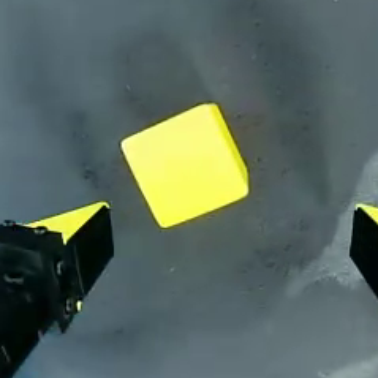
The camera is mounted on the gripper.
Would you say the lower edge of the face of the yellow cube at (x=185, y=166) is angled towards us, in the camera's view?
no

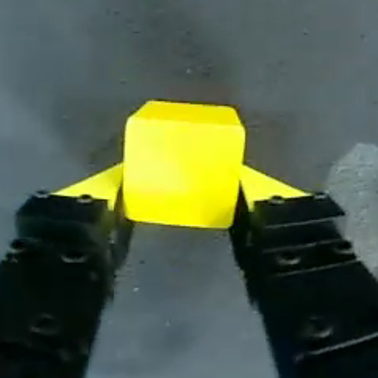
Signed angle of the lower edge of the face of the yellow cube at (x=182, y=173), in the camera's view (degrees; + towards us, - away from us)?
-20

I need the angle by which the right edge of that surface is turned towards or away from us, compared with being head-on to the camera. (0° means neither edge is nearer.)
towards us by 2 degrees

